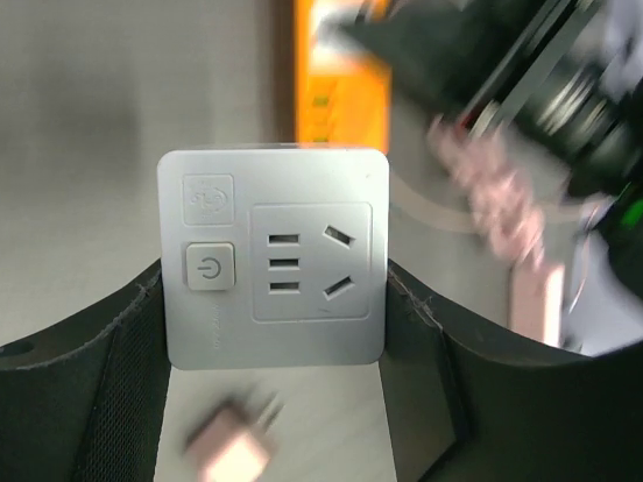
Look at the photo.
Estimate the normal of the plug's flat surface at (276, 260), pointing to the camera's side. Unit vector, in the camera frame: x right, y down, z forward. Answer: [0.13, 0.20, -0.97]
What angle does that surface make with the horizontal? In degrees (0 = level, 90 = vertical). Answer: 35°.
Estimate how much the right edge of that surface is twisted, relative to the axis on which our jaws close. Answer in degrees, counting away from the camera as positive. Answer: 3
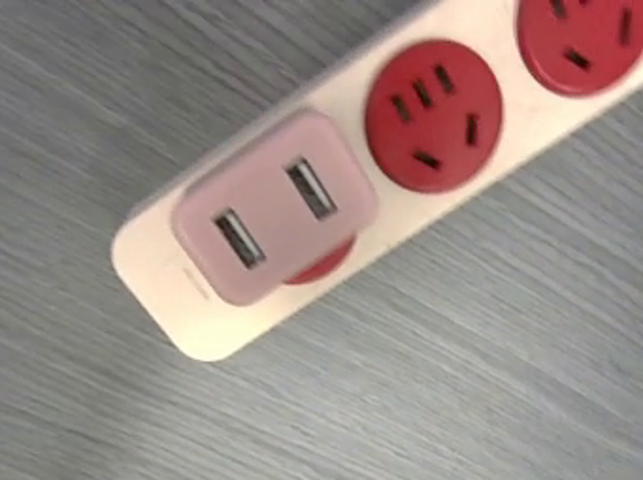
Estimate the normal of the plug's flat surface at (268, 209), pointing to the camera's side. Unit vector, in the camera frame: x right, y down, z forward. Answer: [0.09, 0.17, -0.98]
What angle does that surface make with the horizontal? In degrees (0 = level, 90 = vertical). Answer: 2°.
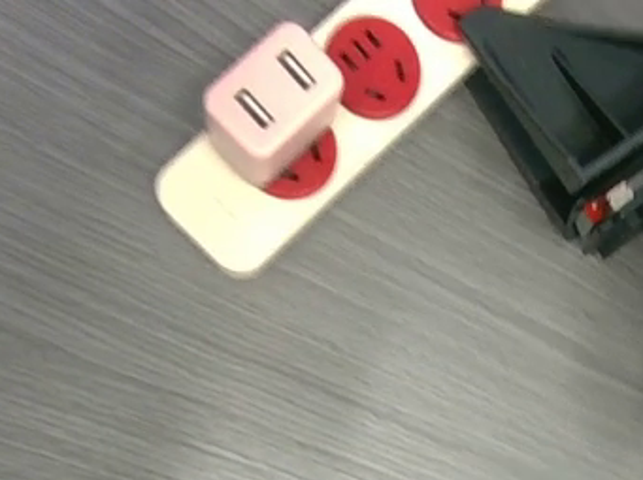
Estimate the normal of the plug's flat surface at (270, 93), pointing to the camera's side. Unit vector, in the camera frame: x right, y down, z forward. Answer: [0.11, -0.10, -0.99]
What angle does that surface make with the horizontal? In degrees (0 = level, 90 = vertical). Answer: 3°.
